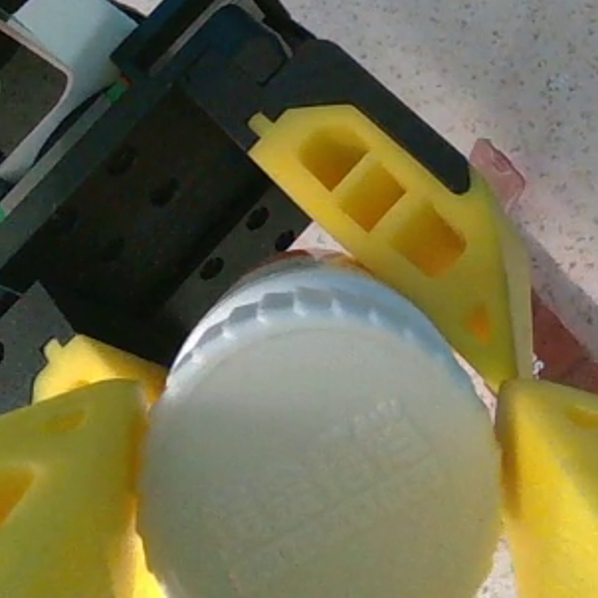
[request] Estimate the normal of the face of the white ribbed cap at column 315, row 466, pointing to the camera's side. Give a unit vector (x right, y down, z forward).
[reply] (-0.04, 0.13, -0.99)
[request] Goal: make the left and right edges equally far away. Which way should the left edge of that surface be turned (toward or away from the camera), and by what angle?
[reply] Turn it toward the camera by 1°
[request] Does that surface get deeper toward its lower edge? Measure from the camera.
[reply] Yes
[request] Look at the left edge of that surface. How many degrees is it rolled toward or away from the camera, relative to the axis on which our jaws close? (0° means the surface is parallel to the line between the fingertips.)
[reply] 0°
